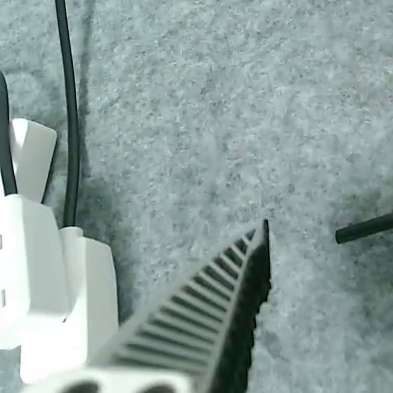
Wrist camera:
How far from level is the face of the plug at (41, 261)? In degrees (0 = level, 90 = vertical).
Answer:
87 degrees.
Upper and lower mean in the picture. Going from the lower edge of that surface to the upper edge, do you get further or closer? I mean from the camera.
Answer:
Further.
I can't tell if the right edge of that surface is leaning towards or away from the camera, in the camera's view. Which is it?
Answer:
Away.
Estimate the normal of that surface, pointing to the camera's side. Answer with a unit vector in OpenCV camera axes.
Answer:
[0.78, -0.49, -0.40]
